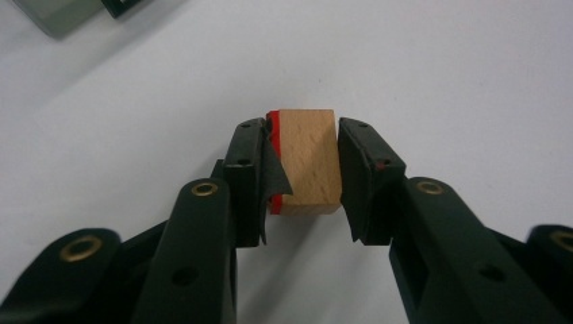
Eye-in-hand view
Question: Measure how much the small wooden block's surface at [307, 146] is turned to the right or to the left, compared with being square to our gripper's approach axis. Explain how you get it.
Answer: Normal (right, down, forward): x=0.15, y=-0.19, z=-0.97
Fingers: x=0.00, y=-0.30, z=0.95
Result: right by 10 degrees

